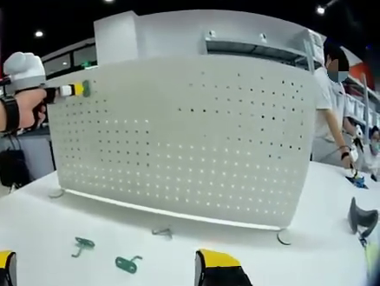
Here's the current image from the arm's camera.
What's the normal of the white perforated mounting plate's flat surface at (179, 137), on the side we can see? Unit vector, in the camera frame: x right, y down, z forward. x=-0.11, y=0.21, z=-0.97
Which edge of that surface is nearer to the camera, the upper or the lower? upper
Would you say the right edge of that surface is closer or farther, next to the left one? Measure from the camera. closer
